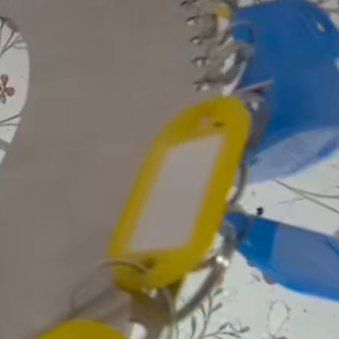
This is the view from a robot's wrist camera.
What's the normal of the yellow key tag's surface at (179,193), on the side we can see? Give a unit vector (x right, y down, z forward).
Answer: x=-0.45, y=-0.64, z=-0.62
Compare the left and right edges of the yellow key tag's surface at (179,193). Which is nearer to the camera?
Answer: right
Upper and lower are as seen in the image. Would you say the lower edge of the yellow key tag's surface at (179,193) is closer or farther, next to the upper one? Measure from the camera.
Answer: closer
